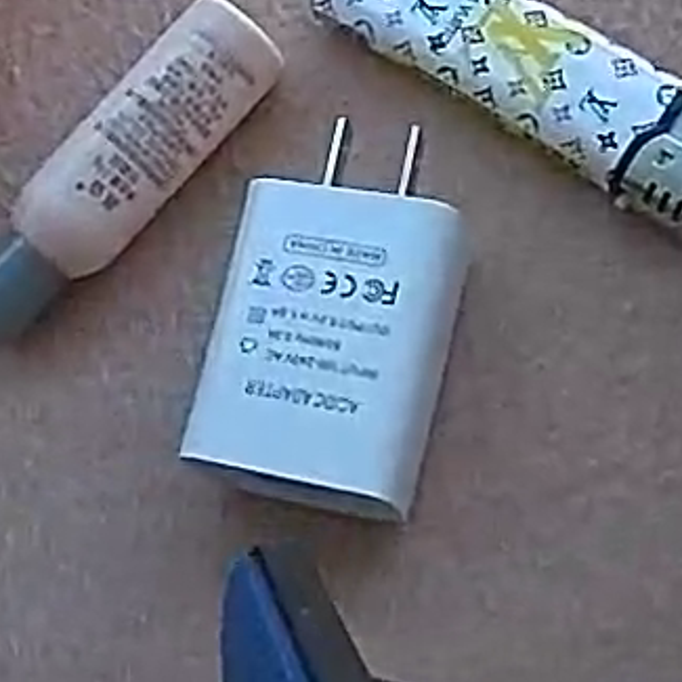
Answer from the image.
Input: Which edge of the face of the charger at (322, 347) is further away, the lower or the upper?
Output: Upper
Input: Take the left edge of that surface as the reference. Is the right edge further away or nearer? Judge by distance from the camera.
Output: Nearer
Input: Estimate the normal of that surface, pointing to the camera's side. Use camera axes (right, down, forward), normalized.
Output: x=-0.18, y=-0.30, z=-0.94
